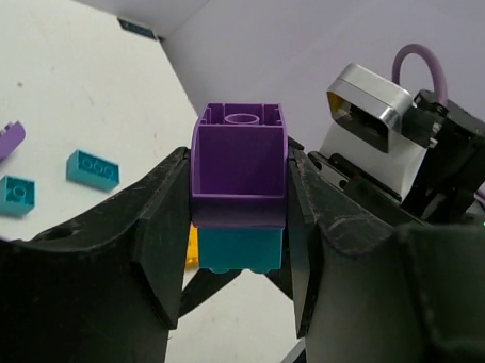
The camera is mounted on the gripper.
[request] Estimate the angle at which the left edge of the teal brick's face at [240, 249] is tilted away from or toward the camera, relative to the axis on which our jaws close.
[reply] toward the camera by 1 degree
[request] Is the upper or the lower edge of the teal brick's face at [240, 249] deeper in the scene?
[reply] the lower edge
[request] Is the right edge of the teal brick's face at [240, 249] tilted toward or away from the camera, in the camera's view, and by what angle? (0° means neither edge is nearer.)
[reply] toward the camera by 1 degree
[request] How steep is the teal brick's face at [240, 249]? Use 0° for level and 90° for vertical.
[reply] 84 degrees
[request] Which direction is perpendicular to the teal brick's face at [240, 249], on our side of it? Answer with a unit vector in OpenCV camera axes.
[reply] [-0.01, 0.54, -0.84]
